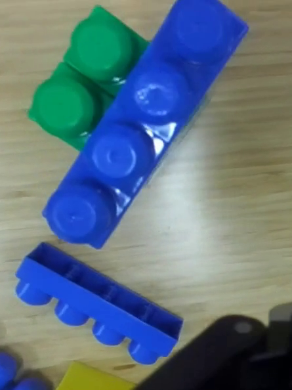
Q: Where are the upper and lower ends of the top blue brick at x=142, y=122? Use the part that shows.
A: x=222, y=3 and x=63, y=240
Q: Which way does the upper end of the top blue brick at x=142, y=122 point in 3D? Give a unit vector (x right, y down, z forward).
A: (0.54, -0.82, -0.20)
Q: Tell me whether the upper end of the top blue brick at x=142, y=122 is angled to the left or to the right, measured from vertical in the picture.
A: Right.
